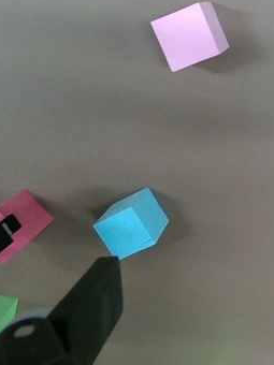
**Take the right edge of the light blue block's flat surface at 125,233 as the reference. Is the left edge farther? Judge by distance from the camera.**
Yes

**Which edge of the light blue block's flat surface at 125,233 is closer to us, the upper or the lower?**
Upper

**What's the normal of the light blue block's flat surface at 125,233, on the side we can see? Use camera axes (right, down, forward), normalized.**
[-0.33, 0.42, -0.85]

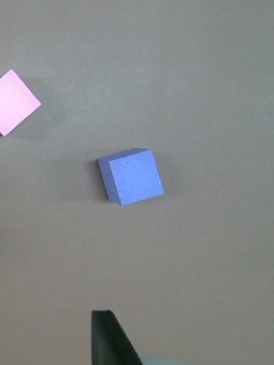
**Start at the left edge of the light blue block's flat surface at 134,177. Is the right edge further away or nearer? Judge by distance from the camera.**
Further away

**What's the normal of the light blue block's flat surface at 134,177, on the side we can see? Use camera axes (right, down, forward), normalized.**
[0.29, 0.11, -0.95]

